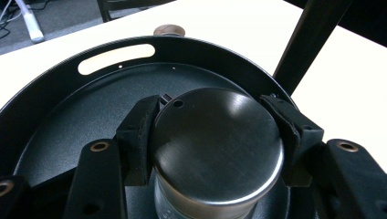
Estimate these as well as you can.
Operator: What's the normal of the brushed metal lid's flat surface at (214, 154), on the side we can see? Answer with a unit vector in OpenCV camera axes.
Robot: x=-0.01, y=-0.62, z=-0.78
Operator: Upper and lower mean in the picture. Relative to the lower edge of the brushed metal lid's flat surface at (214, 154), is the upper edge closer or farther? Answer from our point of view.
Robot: Farther
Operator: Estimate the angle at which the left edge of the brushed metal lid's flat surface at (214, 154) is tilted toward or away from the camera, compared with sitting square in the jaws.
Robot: 1 degree away
